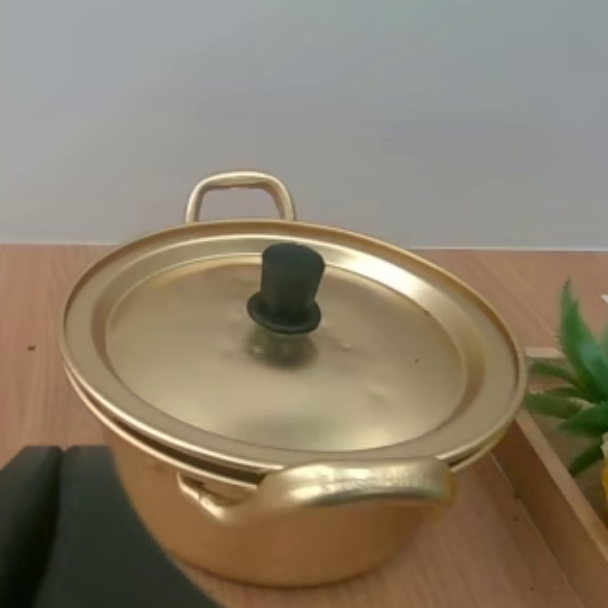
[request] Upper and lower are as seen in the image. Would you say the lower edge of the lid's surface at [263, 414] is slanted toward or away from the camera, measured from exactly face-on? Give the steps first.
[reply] Normal (right, down, forward): [0.11, -0.86, -0.50]
Result: toward
